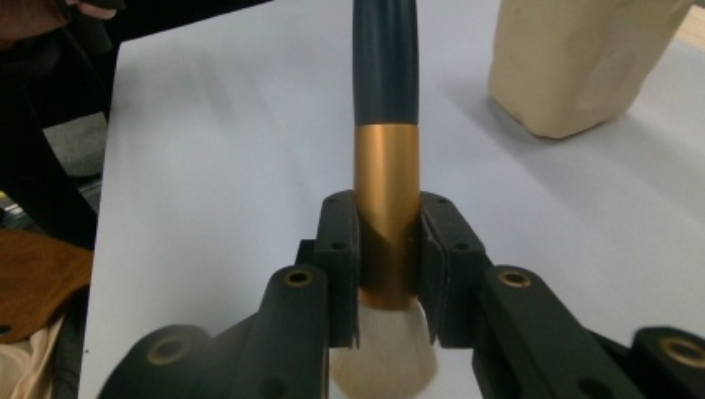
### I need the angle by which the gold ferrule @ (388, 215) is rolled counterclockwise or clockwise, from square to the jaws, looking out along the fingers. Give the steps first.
Ends: upper (386, 124); lower (390, 308)
Axis, lower to upper (right, down, forward): [-0.05, -0.97, -0.24]
Fingers: [-0.01, -0.31, 0.95]
Result: CCW by 3°

